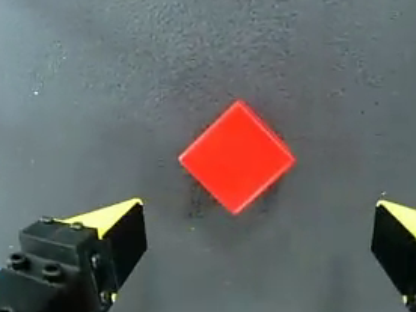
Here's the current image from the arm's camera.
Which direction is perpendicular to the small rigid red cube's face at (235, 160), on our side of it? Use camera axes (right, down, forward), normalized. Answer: (-0.16, 0.17, -0.97)
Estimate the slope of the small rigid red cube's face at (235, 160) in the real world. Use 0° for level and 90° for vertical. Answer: 1 deg.
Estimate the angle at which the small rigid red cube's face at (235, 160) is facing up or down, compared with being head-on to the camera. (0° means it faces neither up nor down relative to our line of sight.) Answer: Down by 11 deg.
